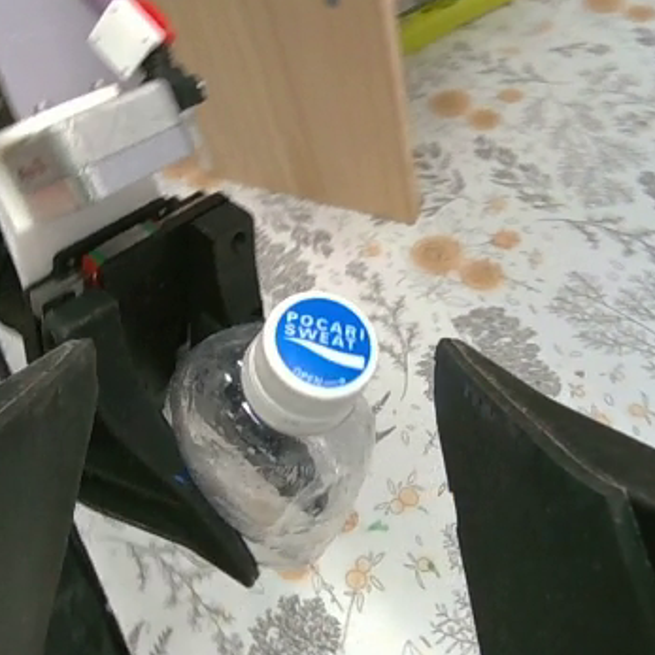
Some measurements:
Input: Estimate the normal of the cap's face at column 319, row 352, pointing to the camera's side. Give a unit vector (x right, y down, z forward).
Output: (0.26, -0.40, -0.88)
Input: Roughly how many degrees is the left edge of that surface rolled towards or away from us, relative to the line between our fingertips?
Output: towards by 11 degrees
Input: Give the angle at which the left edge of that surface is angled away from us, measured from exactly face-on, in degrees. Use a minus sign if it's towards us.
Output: -16
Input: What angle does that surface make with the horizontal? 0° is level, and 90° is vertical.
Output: 27 degrees
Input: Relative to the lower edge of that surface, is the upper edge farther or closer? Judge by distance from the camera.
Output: farther
